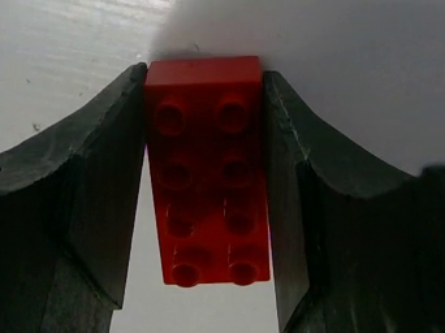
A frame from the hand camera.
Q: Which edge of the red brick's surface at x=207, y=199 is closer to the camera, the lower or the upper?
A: Upper.
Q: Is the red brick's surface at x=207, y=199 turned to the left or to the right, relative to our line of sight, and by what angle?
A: 6° left.
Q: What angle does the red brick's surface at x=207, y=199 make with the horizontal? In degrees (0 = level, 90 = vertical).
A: 7°.
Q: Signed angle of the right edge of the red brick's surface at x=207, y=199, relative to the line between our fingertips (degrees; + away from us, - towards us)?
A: -2
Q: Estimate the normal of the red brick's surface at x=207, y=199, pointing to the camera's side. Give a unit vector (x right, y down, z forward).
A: x=-0.06, y=0.55, z=-0.83
